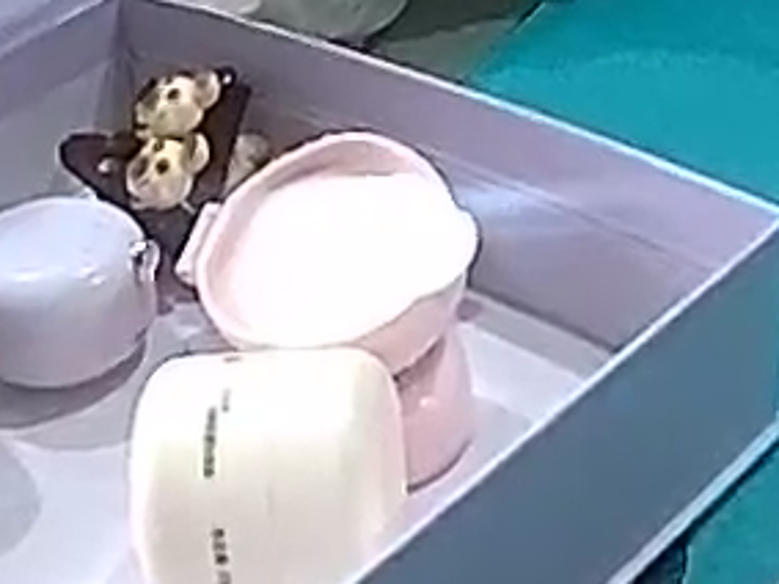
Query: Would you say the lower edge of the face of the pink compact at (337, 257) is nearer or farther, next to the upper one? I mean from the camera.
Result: Nearer
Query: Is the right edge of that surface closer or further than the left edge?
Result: Closer
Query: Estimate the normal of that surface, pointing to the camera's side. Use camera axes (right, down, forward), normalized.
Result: [-0.30, -0.64, -0.71]
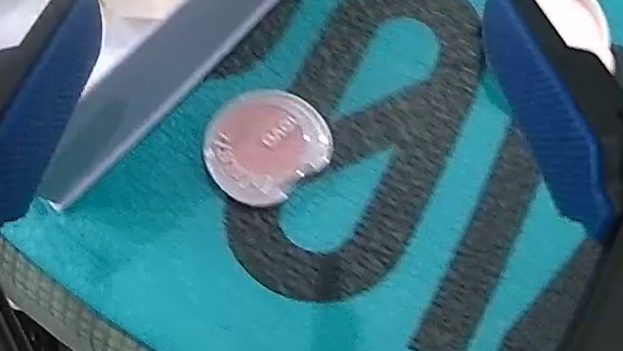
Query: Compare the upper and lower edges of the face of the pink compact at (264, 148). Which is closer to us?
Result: Lower
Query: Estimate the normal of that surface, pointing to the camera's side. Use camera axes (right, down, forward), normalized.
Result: [0.02, -0.14, -0.99]
